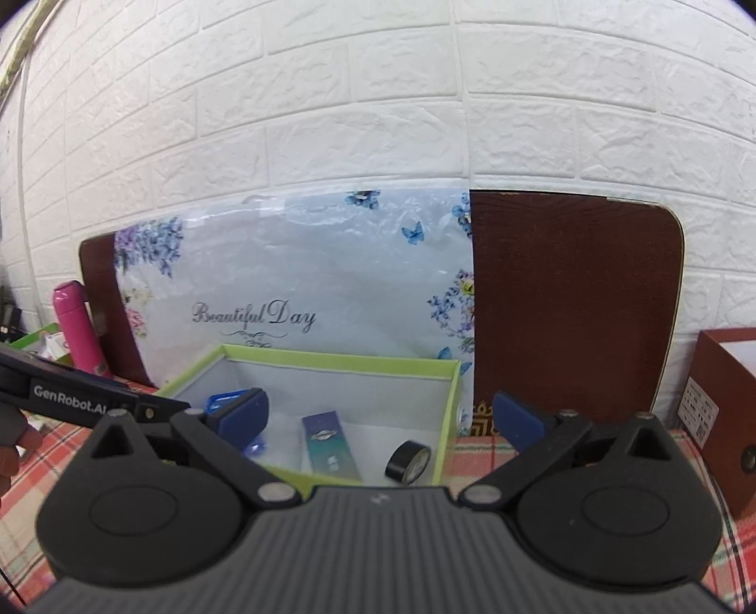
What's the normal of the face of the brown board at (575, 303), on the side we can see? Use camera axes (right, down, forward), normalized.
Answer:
[-0.26, 0.31, -0.92]
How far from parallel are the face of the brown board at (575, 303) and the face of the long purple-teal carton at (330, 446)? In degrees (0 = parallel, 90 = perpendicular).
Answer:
86 degrees.
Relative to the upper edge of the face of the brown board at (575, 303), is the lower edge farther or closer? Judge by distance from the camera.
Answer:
Farther.
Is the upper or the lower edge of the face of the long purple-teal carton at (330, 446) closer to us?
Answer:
Lower.
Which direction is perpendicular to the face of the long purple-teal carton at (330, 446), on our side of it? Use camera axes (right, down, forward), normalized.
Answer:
[-0.13, -0.93, -0.36]
